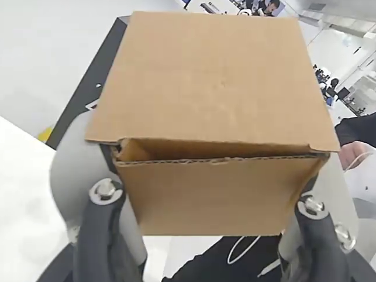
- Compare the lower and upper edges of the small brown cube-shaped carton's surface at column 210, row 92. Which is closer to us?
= Lower
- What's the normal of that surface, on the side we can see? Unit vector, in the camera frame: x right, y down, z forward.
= [0.00, -0.56, -0.83]
